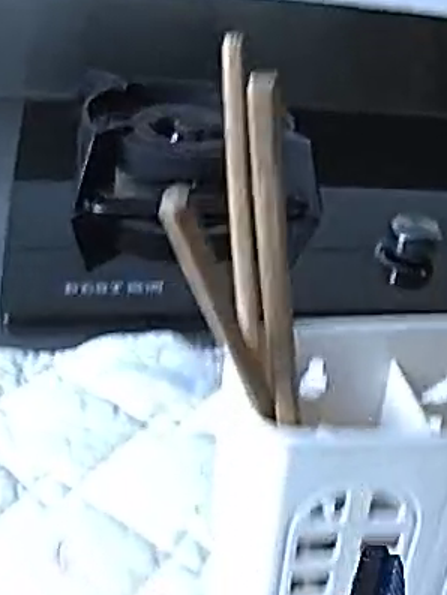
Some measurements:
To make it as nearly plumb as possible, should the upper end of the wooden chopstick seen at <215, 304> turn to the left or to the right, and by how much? turn it 21° to the right
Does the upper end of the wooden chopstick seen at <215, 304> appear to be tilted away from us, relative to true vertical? no
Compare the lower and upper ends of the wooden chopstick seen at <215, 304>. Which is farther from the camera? the lower end
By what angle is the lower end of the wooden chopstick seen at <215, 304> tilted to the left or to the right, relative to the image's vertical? 25° to the right
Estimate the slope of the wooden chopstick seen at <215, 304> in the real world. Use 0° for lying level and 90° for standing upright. 61°
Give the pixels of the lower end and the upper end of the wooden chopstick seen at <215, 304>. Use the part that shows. <269, 418> and <163, 188>
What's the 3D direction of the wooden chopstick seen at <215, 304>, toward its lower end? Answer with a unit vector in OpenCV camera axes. [0.27, 0.60, 0.75]
